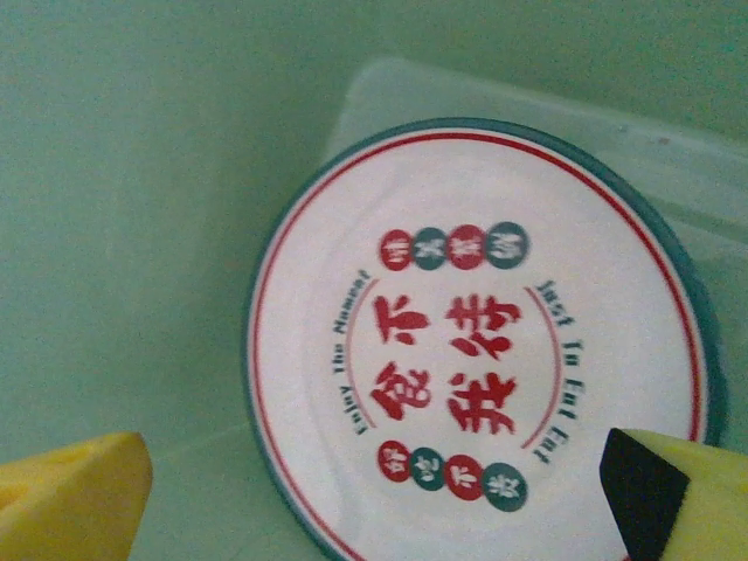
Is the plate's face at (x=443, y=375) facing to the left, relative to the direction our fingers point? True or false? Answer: true
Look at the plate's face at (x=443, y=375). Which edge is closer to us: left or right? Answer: right
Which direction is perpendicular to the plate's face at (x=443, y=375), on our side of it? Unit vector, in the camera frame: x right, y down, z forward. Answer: [-0.52, -0.02, -0.85]
